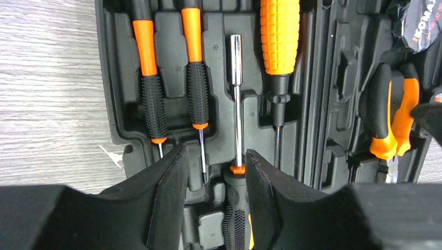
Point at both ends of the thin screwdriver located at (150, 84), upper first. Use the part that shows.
(139, 0) and (161, 157)
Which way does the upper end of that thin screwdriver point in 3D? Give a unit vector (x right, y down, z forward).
[-0.05, -0.95, -0.30]
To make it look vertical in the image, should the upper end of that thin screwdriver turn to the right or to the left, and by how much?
turn it right by 8°
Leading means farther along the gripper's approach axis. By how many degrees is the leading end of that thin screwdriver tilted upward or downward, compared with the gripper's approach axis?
up by 58°
